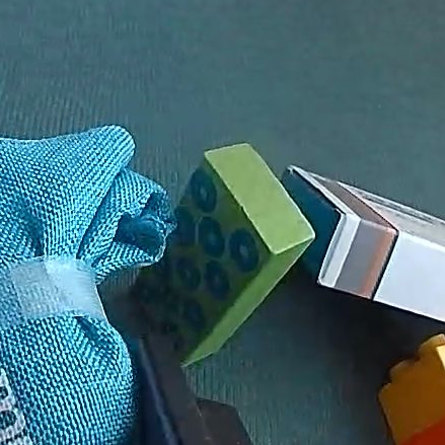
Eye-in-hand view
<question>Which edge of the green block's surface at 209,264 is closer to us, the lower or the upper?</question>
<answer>Upper</answer>
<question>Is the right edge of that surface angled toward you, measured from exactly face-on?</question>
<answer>Yes</answer>
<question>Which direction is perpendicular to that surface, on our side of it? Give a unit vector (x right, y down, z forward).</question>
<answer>(-0.75, 0.25, -0.61)</answer>
